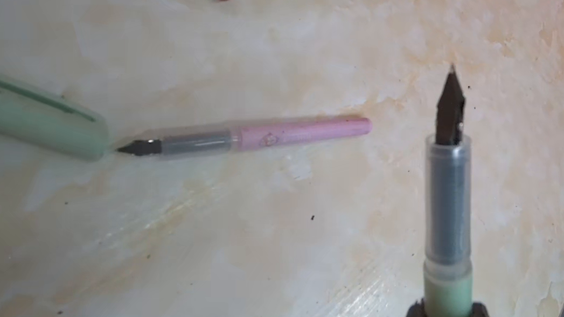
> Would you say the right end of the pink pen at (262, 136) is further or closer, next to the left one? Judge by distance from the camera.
Further.
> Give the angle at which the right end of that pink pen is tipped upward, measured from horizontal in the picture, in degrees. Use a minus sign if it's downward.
6
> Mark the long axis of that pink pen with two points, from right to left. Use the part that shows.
(371, 124) and (117, 151)
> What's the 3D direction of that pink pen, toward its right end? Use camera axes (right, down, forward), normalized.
[0.93, -0.12, 0.36]
